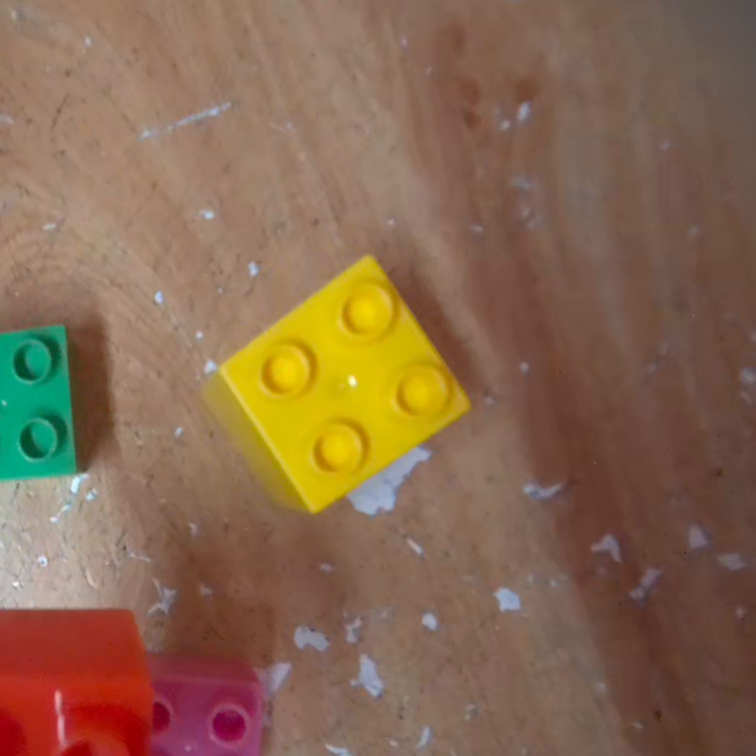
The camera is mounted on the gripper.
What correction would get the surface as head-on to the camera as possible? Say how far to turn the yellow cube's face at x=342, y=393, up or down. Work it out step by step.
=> Normal (right, down, forward): [0.28, -0.12, -0.95]
Result: Turn it 6° down
